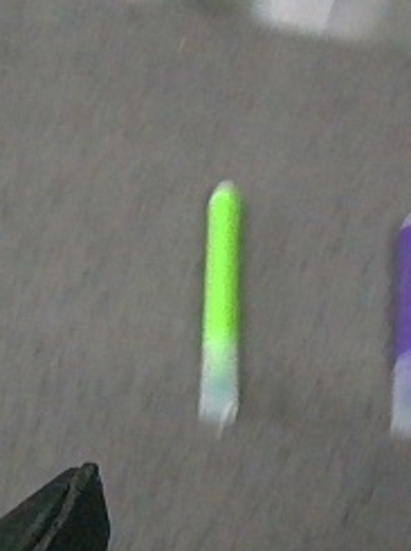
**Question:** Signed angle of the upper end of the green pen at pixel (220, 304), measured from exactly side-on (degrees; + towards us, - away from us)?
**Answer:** -42

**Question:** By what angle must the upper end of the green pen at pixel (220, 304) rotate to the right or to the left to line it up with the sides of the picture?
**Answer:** Turn it 2° to the left

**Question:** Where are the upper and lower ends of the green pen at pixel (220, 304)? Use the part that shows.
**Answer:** (224, 182) and (217, 426)

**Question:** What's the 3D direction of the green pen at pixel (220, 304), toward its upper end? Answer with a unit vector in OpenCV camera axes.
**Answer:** x=0.04, y=-0.73, z=0.68

